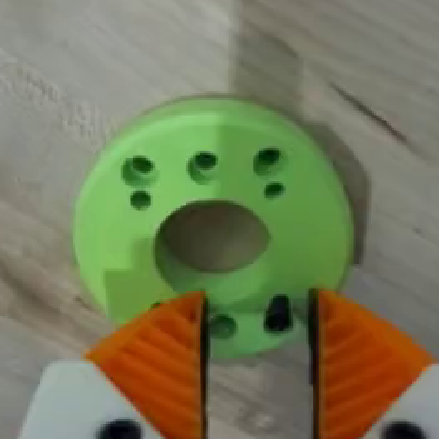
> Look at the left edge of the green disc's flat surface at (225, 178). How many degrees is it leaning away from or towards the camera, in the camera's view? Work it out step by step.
Normal (right, down, forward): (-0.03, 0.44, -0.90)
Result: away by 2 degrees
